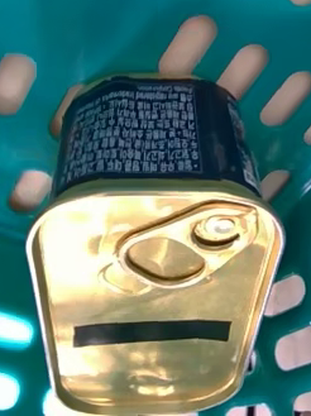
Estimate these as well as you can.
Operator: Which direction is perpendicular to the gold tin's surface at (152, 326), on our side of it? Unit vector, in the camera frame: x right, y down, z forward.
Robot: x=0.01, y=0.69, z=-0.73
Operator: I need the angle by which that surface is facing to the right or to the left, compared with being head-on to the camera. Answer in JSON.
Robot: {"direction": "right", "degrees": 2}
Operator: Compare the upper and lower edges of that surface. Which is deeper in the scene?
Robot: lower
